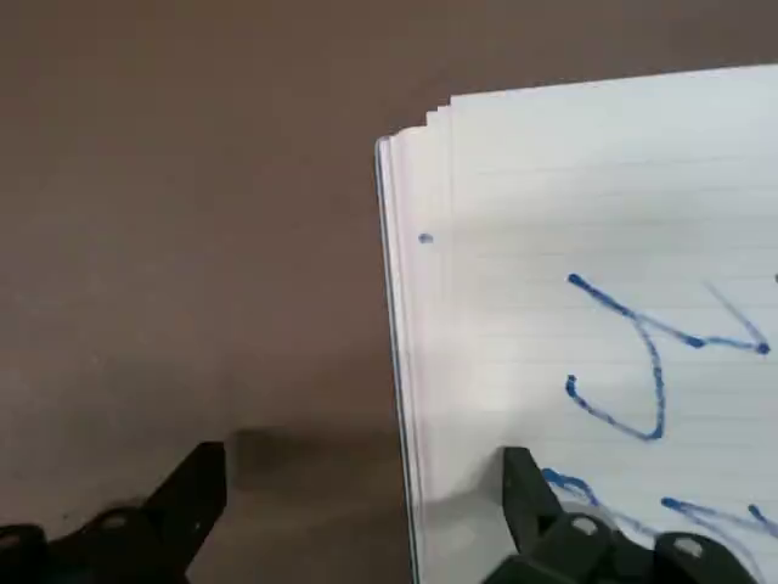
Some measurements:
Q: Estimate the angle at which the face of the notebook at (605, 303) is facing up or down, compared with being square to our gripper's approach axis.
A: up by 5°
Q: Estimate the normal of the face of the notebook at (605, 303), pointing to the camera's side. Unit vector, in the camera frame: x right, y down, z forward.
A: [-0.12, 0.03, -0.99]
